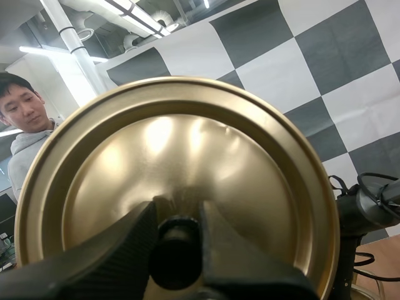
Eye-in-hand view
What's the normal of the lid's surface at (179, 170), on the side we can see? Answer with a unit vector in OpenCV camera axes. (0.05, -0.06, -1.00)
